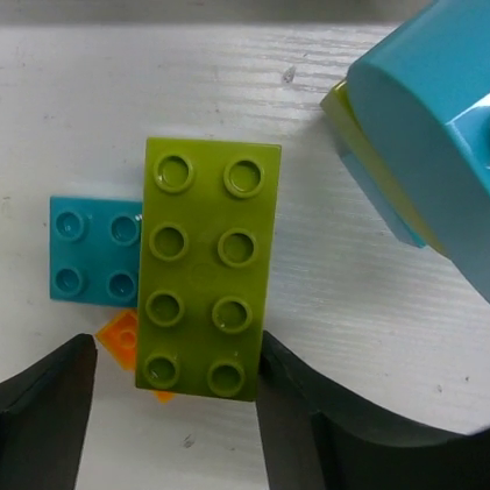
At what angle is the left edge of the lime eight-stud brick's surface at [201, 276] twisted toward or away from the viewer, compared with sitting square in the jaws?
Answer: 6° away
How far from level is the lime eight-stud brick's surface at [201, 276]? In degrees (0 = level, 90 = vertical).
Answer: 1°
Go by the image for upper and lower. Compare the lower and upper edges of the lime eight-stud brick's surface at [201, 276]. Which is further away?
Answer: lower
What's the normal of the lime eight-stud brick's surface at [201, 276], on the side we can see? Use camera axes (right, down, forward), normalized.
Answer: x=0.00, y=0.13, z=-0.99
